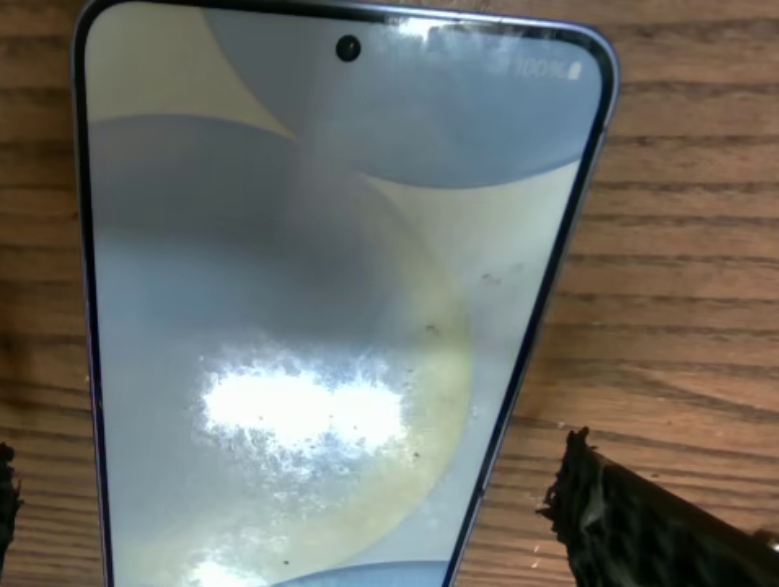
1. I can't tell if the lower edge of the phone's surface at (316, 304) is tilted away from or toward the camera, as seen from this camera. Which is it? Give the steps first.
Normal (right, down, forward): x=0.16, y=0.40, z=-0.90
Result: away
